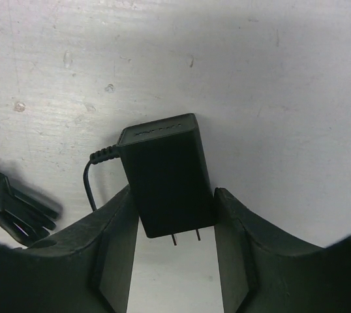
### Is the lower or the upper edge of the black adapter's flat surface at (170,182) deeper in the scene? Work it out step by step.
Normal (right, down, forward): (0.02, 0.44, -0.90)
Result: The lower edge

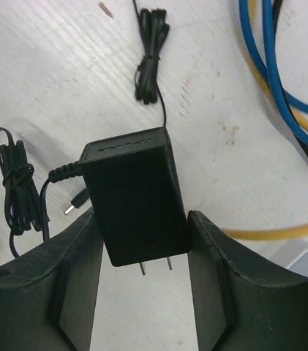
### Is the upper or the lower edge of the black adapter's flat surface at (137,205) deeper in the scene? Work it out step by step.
Normal (right, down, forward): (-0.01, 0.33, -0.94)
Result: The lower edge

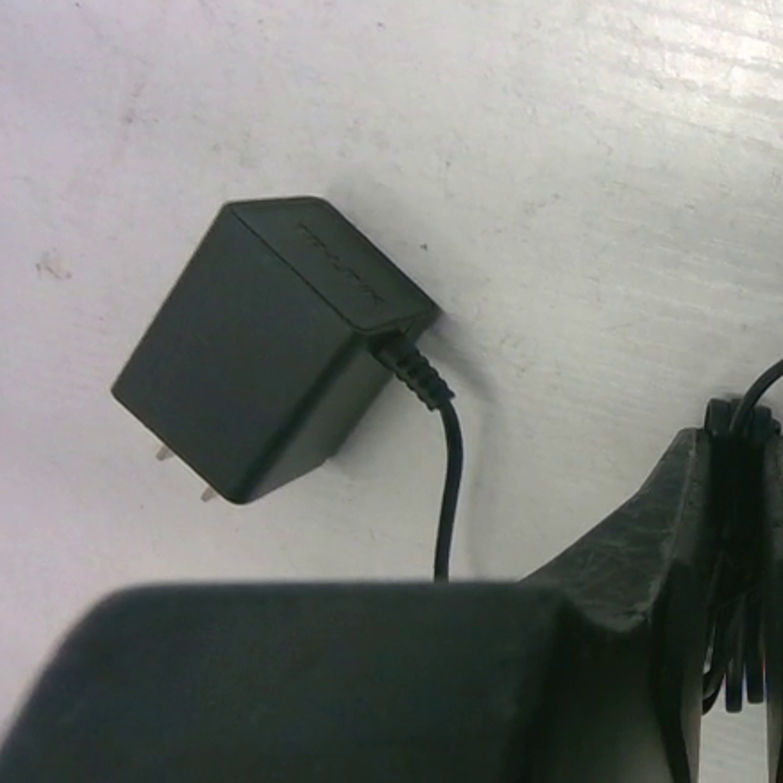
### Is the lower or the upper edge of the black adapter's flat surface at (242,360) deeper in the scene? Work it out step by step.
Normal (right, down, forward): (-0.55, 0.28, -0.79)
Result: The lower edge

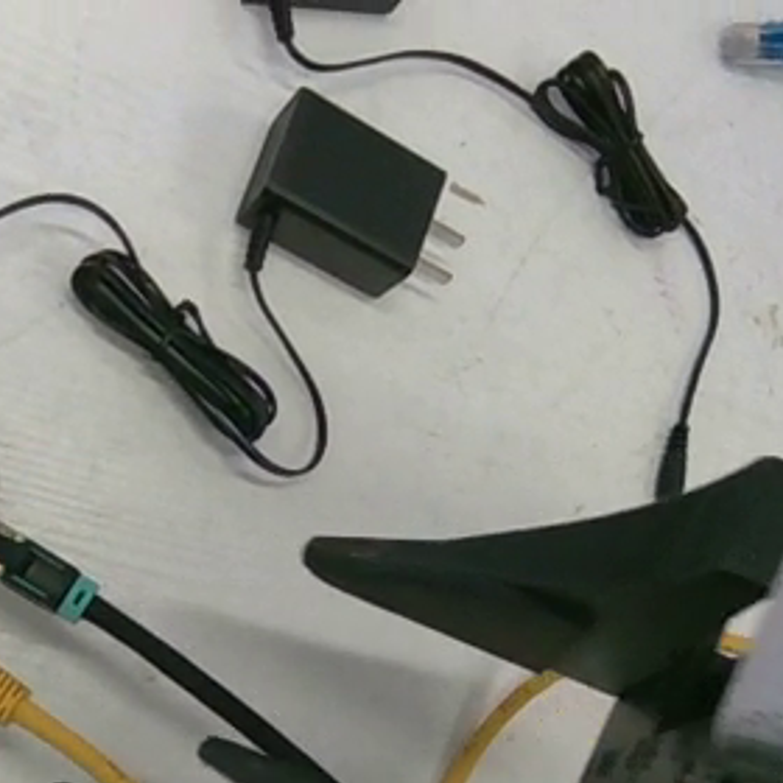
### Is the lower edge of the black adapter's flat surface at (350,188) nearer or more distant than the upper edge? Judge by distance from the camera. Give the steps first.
Normal (right, down, forward): (0.44, -0.22, -0.87)
Result: Nearer

